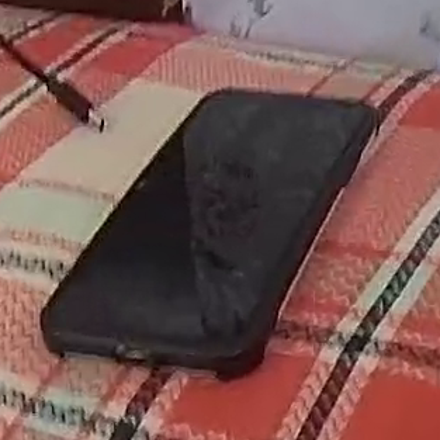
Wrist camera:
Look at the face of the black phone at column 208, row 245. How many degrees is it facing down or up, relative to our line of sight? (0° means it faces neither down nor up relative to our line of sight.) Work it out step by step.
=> Normal (right, down, forward): (-0.10, -0.83, -0.55)
Result: 55 deg up.
